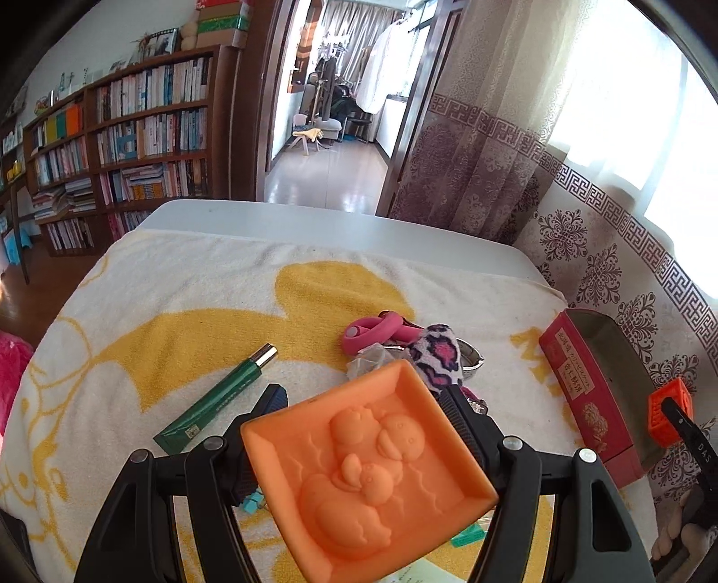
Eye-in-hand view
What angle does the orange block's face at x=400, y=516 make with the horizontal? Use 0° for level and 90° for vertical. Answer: 10 degrees
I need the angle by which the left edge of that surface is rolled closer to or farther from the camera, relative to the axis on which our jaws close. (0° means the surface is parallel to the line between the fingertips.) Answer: closer by 1 degree
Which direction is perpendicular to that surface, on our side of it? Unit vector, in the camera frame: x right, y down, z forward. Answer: [0.02, -0.74, -0.67]
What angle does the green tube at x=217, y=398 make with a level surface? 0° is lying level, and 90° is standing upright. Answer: 3 degrees
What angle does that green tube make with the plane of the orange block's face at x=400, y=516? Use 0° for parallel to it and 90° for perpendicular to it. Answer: 9 degrees
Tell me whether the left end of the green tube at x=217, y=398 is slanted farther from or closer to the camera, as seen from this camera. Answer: closer
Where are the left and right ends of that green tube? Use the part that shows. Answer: x=162, y=450 and x=275, y=347
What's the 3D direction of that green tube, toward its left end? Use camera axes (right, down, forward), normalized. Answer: [-0.49, 0.44, -0.75]
